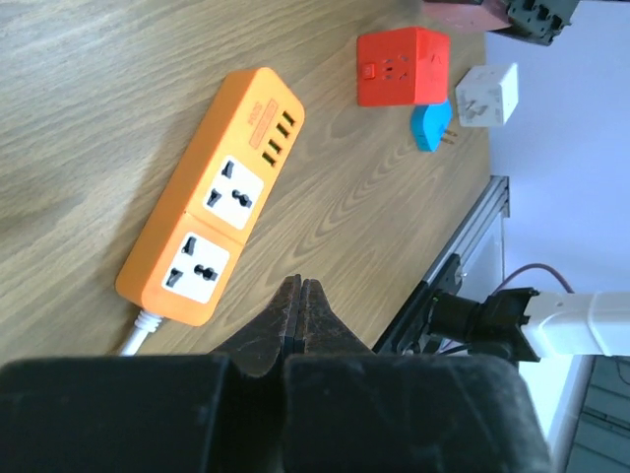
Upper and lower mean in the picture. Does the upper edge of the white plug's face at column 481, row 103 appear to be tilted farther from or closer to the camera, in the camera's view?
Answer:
closer
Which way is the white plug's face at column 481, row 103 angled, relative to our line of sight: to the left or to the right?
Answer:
left
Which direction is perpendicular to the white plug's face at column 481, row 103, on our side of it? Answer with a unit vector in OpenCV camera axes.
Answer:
(-0.59, 0.63, -0.50)
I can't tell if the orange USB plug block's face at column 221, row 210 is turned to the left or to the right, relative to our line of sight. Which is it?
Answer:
right
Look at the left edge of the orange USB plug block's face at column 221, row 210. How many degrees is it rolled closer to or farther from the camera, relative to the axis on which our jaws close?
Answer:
closer by 48 degrees
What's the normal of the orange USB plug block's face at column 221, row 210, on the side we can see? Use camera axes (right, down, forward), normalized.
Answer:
(0.74, 0.18, -0.64)
